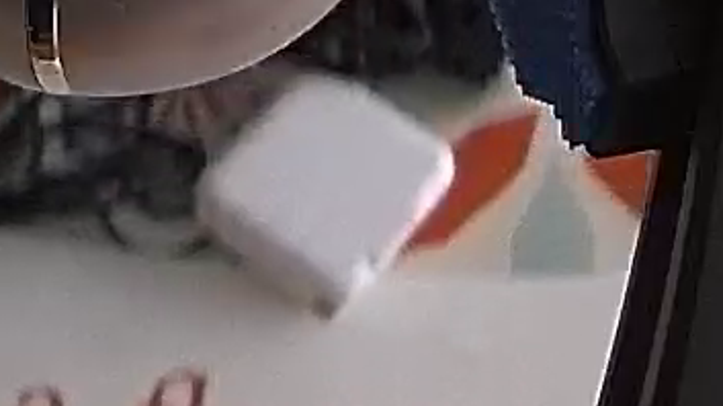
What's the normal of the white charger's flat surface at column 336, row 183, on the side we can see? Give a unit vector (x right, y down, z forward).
(0.14, -0.23, -0.96)
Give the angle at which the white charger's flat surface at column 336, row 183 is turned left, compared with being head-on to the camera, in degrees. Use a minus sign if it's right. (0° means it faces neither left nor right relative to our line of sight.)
-7
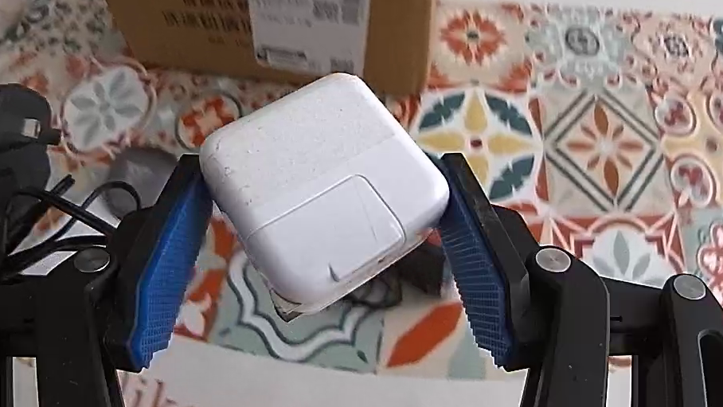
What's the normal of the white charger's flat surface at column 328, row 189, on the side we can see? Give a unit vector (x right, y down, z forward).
(0.11, -0.33, -0.94)
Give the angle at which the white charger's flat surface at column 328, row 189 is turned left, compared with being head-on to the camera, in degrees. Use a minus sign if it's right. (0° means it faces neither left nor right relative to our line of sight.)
-3
